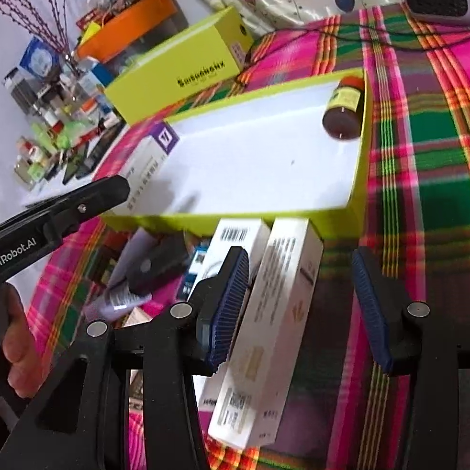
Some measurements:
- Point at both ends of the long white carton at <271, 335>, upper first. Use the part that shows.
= <301, 218> and <241, 449>
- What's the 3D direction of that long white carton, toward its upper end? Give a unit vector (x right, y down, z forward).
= (0.32, -0.86, 0.39)
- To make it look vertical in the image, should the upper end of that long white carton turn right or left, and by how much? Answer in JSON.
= {"turn": "left", "degrees": 15}
